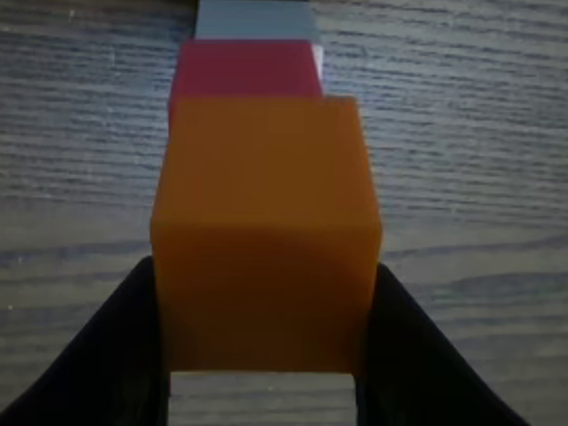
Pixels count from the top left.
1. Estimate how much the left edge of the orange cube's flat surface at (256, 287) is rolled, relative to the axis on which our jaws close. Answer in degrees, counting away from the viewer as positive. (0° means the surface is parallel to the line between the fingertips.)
-1
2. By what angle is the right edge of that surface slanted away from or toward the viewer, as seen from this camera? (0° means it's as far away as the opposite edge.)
toward by 4°
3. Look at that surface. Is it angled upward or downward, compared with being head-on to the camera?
down
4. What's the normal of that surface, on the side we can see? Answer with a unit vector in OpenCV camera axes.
(-0.01, 0.59, -0.81)
